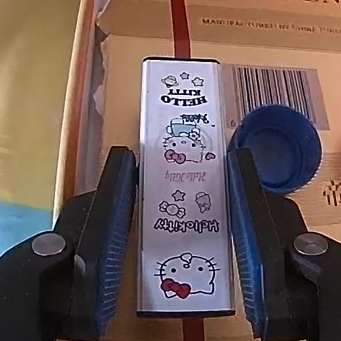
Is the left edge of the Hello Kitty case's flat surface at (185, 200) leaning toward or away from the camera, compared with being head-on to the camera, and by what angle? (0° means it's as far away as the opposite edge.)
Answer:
Toward by 4°
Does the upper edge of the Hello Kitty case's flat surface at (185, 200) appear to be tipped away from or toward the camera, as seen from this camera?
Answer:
Away
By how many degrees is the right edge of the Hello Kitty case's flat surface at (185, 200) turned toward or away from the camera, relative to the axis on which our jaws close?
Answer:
Away by 3°
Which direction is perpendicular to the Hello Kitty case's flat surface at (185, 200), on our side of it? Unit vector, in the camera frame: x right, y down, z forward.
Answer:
x=0.04, y=-0.34, z=-0.94
